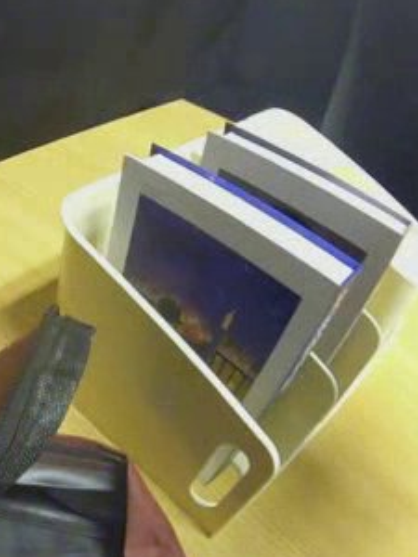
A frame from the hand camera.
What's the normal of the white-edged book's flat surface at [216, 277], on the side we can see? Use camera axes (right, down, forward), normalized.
(-0.60, 0.37, -0.71)
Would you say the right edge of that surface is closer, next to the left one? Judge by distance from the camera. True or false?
True
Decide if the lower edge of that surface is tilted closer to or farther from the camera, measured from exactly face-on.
Farther
